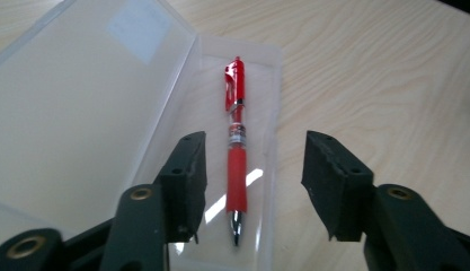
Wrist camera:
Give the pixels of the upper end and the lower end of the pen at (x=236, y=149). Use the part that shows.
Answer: (x=234, y=57) and (x=238, y=245)
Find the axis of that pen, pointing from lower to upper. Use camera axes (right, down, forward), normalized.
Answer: (-0.02, -0.83, 0.56)
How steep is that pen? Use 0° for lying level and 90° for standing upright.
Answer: 2 degrees
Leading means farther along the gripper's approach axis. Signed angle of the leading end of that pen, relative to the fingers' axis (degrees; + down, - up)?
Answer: -38
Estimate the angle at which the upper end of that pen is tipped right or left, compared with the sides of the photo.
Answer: 1 degree left
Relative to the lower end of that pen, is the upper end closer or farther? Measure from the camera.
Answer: farther
